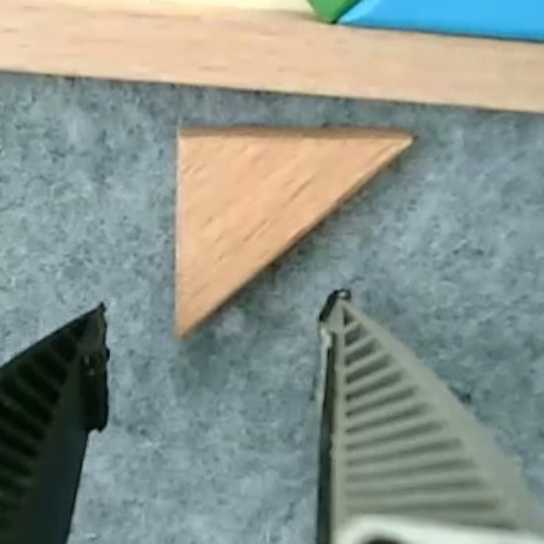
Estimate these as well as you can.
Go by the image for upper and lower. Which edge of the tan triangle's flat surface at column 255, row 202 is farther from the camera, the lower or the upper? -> the lower edge
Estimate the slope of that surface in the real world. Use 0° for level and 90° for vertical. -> 4 degrees
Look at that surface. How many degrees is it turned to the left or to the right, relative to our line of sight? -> 3 degrees to the right
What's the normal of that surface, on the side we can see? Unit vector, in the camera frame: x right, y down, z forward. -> [0.06, 0.41, -0.91]
